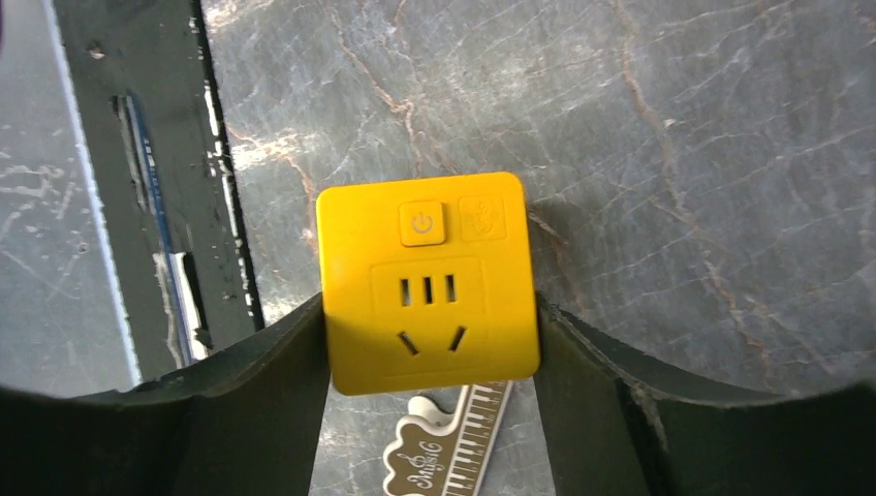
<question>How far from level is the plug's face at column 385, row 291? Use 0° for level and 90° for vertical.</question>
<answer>25 deg</answer>
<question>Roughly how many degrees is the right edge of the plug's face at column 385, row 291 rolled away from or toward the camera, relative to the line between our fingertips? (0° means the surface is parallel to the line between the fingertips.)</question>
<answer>1 deg toward</answer>
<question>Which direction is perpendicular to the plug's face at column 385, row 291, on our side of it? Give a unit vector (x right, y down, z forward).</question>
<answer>(-0.01, -0.02, -1.00)</answer>
